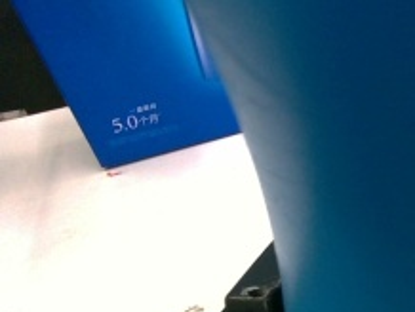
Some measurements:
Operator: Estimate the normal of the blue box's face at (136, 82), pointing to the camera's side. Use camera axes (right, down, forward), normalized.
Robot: [0.19, 0.31, -0.93]
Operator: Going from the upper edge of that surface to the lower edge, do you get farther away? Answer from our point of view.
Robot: Yep.
